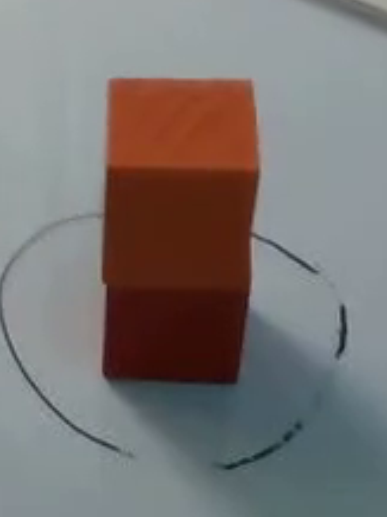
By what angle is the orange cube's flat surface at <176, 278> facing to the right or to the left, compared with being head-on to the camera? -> 0°.
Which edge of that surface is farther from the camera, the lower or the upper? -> Lower.
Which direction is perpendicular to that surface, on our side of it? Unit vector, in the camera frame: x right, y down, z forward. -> x=0.00, y=0.67, z=-0.74
